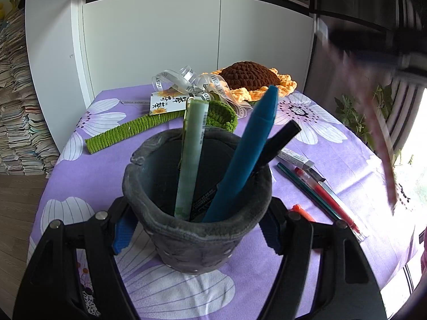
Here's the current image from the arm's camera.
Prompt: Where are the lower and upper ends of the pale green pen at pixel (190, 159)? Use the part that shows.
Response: (182, 220) and (198, 98)

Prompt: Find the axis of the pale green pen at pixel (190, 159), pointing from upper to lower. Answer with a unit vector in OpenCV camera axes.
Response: (-0.16, 0.95, 0.28)

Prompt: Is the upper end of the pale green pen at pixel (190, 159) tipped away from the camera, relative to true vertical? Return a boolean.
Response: True

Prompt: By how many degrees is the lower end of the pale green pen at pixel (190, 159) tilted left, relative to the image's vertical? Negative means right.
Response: 8

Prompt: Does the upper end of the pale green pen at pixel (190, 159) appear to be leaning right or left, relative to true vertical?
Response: Right.

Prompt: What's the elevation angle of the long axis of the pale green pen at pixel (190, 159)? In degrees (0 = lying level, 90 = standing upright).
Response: 63°.

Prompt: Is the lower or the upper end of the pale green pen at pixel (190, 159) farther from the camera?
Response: Lower.

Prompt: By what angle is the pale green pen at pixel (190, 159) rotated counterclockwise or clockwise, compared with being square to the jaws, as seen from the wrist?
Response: Clockwise by 8°.

